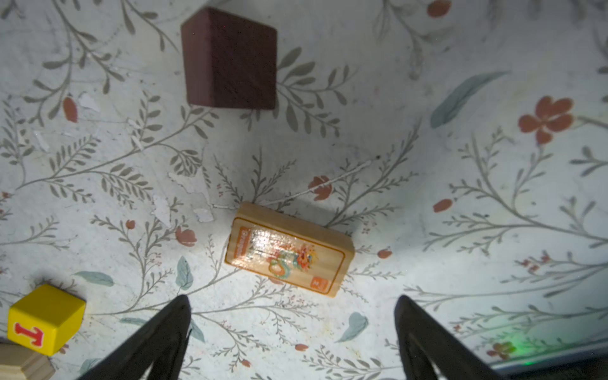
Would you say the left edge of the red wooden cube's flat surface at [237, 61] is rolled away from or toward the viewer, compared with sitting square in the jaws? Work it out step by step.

Normal (right, down, forward): x=0.67, y=0.30, z=-0.67
Line between the fingertips: x=1.00, y=0.00, z=0.06
Result: toward

